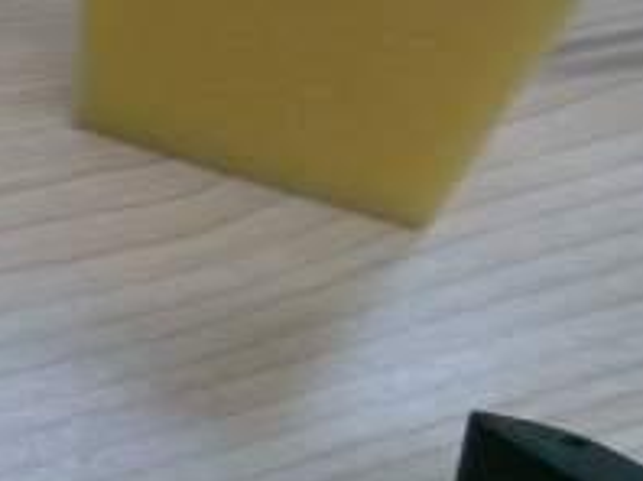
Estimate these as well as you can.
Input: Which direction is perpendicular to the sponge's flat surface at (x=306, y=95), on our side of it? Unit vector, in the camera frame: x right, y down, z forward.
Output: x=-0.18, y=0.70, z=-0.69
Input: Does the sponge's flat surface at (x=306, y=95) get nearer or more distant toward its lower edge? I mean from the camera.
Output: More distant
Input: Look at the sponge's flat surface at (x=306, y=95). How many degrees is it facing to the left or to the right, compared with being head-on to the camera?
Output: Left by 12°
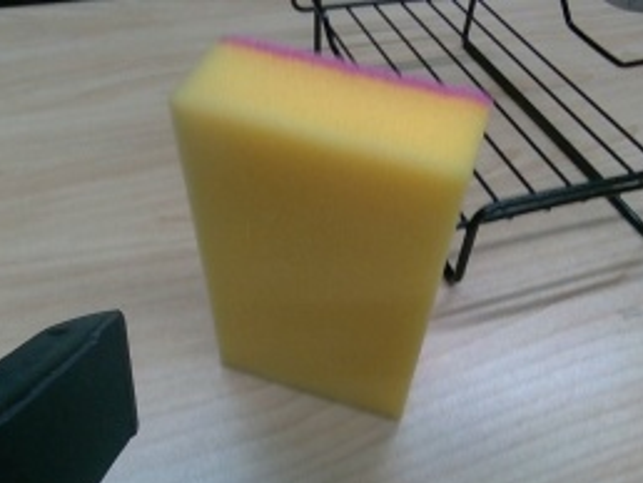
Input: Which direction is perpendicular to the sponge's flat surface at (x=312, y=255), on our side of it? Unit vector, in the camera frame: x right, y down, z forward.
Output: x=-0.32, y=0.65, z=-0.69
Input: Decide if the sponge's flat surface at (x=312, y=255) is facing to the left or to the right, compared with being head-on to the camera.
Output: Left
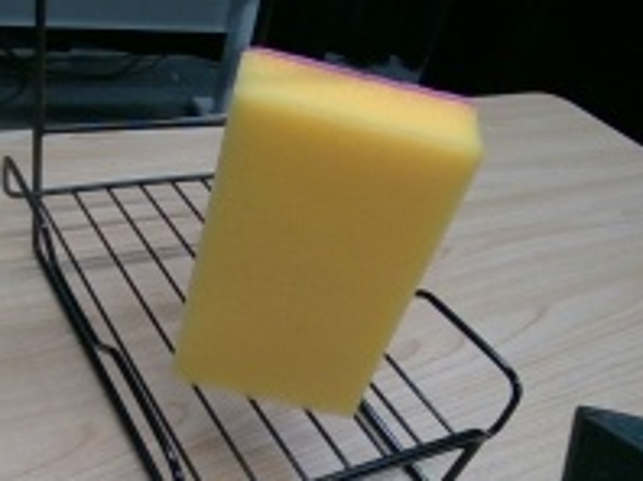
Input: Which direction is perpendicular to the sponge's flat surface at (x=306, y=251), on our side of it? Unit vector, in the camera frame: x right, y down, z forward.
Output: x=0.01, y=0.52, z=-0.86
